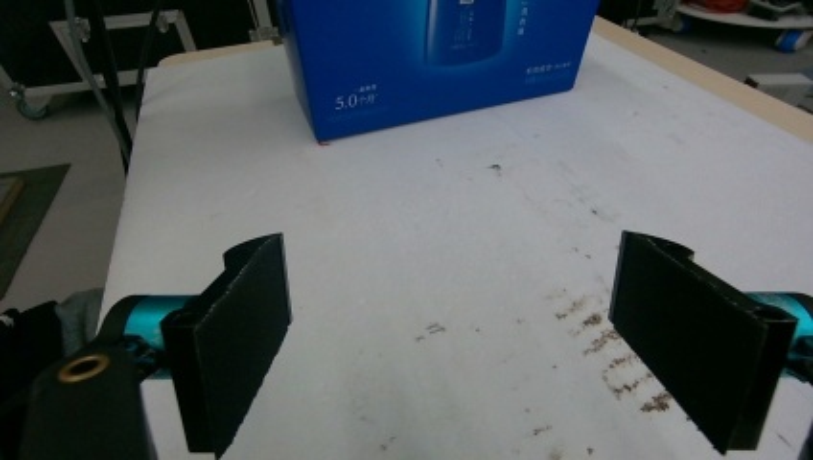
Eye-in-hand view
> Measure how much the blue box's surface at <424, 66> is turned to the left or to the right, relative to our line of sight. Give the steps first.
Normal (right, down, forward): (0.35, 0.65, -0.67)
Result: 24 degrees to the right.
